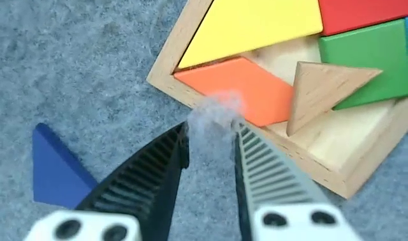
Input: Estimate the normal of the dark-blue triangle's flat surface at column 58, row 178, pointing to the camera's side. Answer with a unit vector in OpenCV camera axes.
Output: [-0.06, 0.32, -0.95]
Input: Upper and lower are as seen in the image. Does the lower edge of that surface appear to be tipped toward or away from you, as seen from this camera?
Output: Away.
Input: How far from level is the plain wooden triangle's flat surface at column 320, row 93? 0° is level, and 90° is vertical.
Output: 3 degrees.
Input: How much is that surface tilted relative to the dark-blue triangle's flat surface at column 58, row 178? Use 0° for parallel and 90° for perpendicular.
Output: 4 degrees.
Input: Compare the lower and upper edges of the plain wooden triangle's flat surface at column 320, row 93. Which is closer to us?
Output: Upper.
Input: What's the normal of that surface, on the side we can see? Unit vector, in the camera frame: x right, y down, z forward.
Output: [-0.10, 0.38, -0.92]
